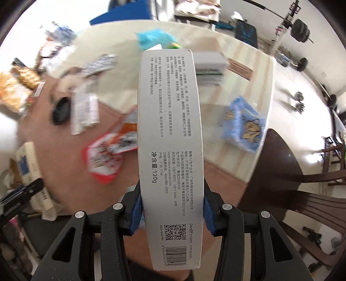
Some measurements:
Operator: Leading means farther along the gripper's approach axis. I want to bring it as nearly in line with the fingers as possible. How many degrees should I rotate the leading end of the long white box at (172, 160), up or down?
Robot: turn it 74 deg down
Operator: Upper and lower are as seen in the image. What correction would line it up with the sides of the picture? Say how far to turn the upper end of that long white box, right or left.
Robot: turn it 2 deg right
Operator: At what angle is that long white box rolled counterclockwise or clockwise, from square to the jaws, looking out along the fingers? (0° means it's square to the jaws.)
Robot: 2 deg counterclockwise
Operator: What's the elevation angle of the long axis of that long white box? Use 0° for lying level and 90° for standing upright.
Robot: 10 deg
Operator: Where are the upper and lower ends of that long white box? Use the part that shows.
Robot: (168, 49) and (175, 270)
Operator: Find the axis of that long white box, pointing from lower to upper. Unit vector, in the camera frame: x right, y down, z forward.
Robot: [-0.03, -1.00, 0.06]
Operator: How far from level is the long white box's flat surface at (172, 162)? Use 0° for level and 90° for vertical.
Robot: 11 deg
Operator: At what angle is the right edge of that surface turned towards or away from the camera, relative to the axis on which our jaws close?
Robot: 0 deg
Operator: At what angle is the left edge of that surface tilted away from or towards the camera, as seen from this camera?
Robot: 0 deg
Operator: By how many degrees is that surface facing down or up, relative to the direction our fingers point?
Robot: 16 deg up
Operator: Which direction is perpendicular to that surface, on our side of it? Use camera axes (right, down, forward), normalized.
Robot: [0.01, -0.06, -1.00]
